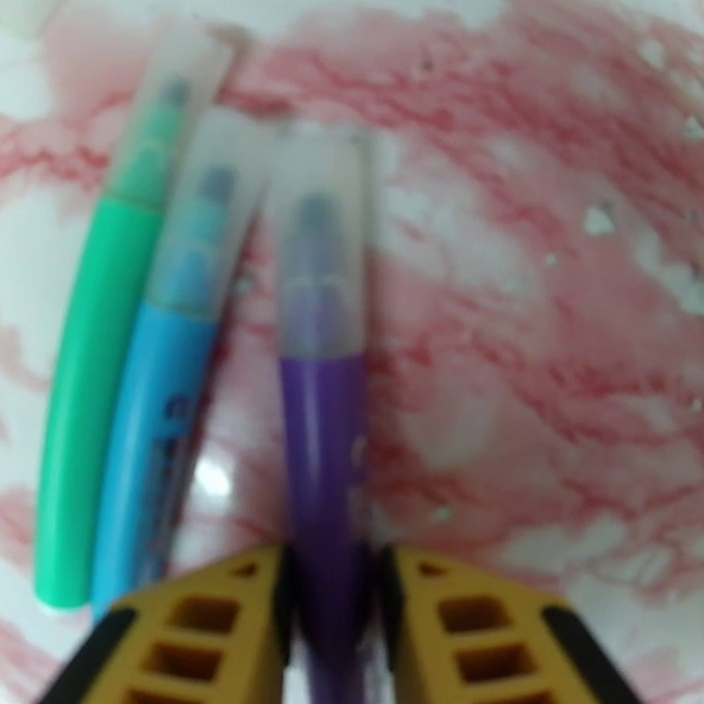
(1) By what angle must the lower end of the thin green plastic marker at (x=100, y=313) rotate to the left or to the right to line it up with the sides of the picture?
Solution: Turn it to the right by 13°.
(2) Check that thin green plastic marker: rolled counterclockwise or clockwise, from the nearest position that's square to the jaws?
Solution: Clockwise.
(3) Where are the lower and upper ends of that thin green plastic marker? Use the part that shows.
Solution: (x=64, y=609) and (x=200, y=28)
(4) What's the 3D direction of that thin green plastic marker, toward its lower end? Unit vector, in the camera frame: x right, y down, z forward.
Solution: (-0.28, 0.96, 0.07)
